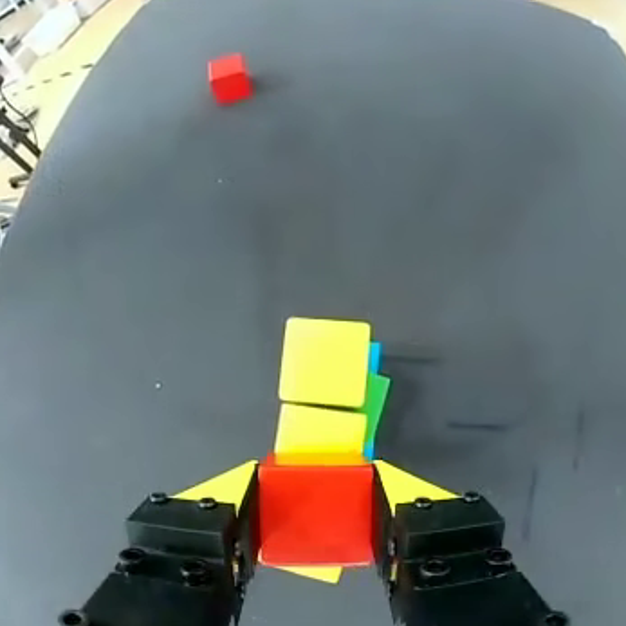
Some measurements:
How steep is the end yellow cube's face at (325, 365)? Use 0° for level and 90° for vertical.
3 deg.
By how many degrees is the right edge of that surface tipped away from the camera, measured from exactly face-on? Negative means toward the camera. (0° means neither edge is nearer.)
-6
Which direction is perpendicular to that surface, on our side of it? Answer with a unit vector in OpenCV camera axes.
x=-0.14, y=-0.26, z=-0.95
